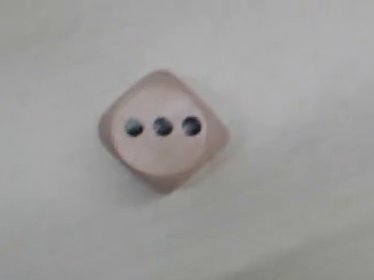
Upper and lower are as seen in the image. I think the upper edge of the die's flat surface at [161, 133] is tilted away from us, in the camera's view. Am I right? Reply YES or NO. YES
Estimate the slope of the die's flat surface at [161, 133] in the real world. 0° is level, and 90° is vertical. 6°
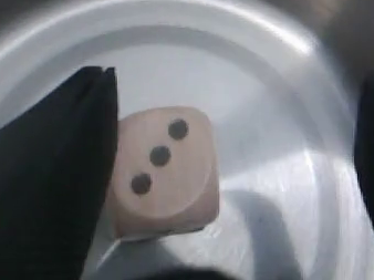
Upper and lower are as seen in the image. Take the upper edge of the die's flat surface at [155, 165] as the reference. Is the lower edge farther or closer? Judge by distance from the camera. Closer
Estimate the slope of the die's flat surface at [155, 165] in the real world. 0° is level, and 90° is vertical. 5°
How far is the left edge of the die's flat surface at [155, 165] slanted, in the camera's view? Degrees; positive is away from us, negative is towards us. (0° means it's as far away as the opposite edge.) -3
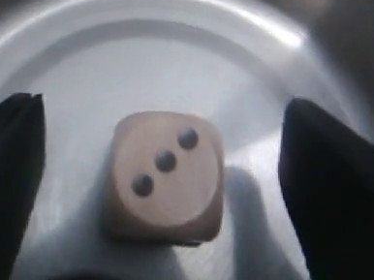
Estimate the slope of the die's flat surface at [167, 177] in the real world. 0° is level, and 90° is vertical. 6°
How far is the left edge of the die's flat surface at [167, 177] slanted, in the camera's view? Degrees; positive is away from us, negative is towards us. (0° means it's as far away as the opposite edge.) -6
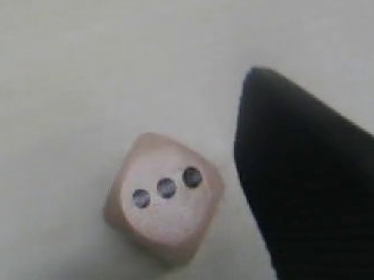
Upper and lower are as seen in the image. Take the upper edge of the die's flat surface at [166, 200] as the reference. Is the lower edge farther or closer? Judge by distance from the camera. Closer
